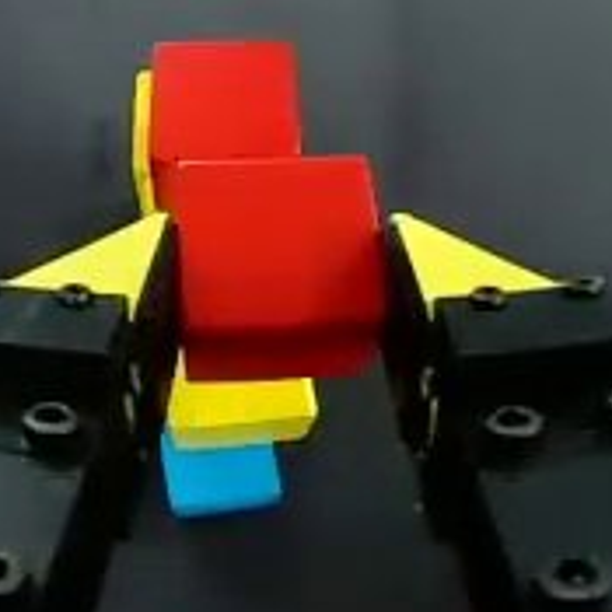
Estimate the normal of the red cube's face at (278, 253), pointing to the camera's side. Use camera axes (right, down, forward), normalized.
x=0.07, y=-0.29, z=-0.95
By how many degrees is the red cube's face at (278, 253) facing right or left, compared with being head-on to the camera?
Right by 2 degrees
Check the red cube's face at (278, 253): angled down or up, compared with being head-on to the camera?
Up
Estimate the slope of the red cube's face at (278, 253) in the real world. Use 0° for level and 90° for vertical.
4 degrees
